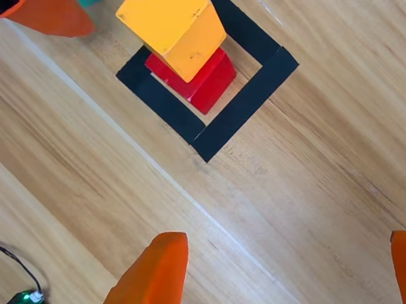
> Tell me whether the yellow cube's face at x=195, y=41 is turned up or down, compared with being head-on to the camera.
Down.
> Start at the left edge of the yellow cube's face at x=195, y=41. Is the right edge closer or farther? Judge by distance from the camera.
Farther.
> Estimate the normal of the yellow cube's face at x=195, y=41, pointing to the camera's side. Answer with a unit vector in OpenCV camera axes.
x=0.68, y=0.63, z=-0.37
